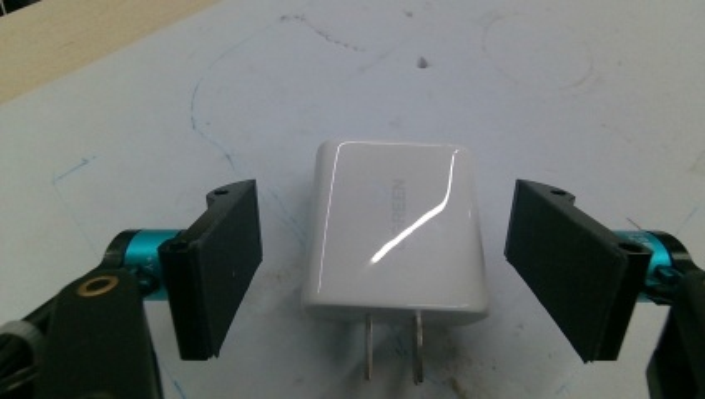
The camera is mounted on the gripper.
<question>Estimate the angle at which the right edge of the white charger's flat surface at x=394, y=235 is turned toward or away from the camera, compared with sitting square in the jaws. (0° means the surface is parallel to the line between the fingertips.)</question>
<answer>0°.</answer>
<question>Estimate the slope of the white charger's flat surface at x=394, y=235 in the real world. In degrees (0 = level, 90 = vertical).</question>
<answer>2°.</answer>
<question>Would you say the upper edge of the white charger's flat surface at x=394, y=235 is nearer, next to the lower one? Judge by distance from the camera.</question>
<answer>No.</answer>
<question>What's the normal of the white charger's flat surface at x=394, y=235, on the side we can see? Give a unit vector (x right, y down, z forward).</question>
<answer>x=0.01, y=-0.43, z=-0.90</answer>
